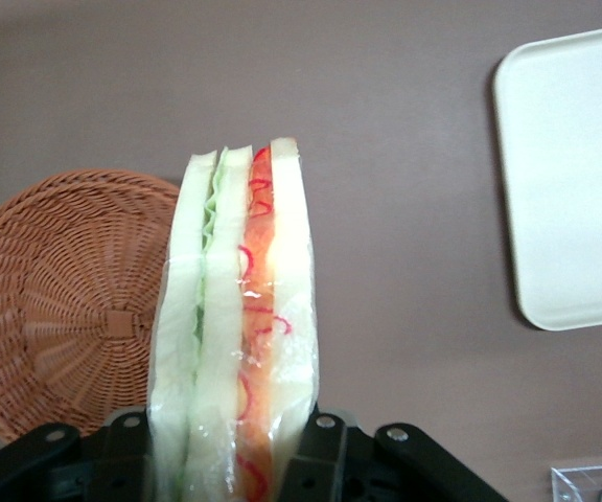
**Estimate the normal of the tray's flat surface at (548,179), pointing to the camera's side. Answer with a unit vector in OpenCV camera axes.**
(0.04, 0.08, -1.00)

